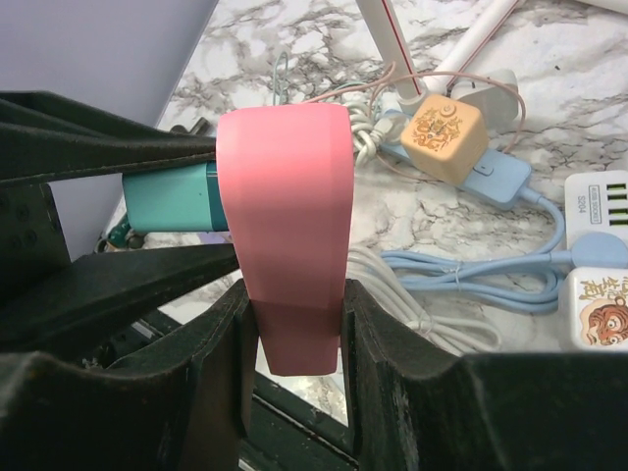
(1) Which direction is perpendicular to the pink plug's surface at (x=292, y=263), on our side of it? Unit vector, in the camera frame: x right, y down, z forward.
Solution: [0.04, 0.77, -0.63]
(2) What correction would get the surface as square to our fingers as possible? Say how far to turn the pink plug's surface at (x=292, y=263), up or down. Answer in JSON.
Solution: {"turn": "up", "degrees": 1}
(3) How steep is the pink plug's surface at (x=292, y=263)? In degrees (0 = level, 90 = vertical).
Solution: 74 degrees
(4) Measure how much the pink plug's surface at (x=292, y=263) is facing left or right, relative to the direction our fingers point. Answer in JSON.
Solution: {"direction": "right", "degrees": 2}
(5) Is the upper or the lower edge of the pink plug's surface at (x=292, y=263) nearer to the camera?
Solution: upper
